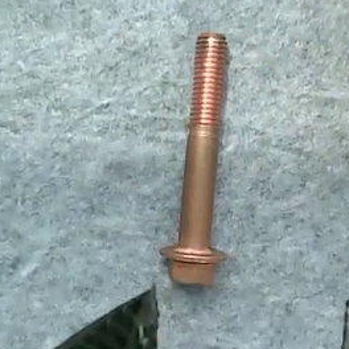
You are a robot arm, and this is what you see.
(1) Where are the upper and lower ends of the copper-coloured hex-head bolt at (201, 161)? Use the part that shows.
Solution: (211, 33) and (191, 284)
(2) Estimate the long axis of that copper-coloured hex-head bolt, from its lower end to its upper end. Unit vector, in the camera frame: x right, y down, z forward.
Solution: x=0.08, y=-1.00, z=-0.05
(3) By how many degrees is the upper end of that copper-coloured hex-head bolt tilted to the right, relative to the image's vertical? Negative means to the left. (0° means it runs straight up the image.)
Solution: 5
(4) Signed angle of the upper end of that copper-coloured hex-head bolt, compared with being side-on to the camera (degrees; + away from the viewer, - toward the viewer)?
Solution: -1
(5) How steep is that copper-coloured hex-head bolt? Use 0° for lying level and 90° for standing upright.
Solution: 3 degrees
